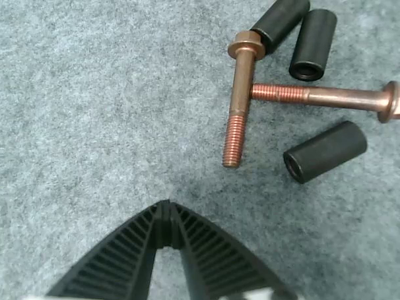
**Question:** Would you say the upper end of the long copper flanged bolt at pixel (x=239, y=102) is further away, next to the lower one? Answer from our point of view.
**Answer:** Yes

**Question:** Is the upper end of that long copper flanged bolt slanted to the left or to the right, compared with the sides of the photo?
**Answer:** To the right

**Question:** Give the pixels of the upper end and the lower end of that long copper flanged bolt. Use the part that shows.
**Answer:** (x=250, y=31) and (x=230, y=167)

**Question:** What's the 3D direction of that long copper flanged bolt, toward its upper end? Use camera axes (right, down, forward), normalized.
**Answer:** (0.15, -0.97, 0.18)

